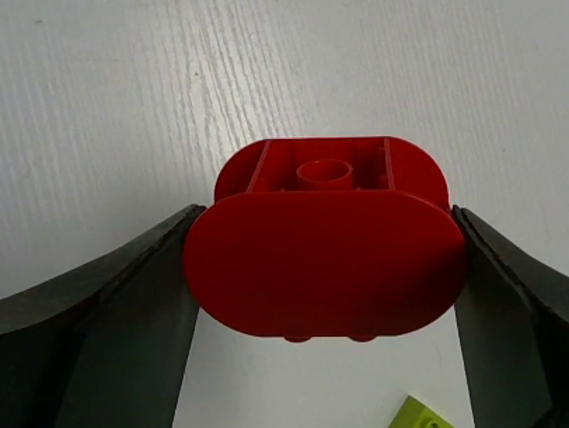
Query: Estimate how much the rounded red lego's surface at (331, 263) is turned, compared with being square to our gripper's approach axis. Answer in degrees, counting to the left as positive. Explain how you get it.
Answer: Normal (right, down, forward): x=-0.09, y=0.51, z=-0.85
Fingers: x=0.08, y=-0.83, z=0.55
Result: -1
